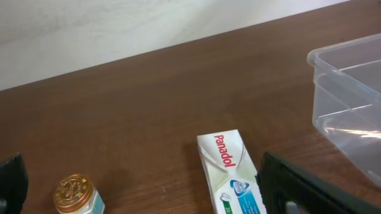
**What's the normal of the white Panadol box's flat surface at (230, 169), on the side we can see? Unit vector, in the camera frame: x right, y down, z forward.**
(-0.11, -0.78, -0.62)

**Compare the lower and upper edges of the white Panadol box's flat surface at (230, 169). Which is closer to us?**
lower

